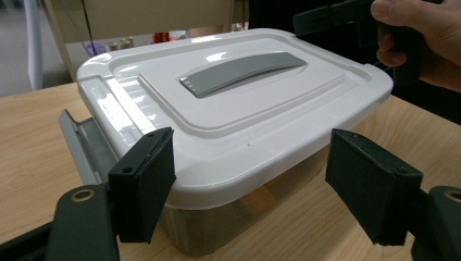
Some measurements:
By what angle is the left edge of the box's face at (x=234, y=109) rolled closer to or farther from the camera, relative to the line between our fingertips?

4° closer

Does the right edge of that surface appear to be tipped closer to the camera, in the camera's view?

no

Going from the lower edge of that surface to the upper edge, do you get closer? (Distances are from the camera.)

no

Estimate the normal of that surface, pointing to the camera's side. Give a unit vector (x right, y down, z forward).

x=0.07, y=-0.77, z=-0.63

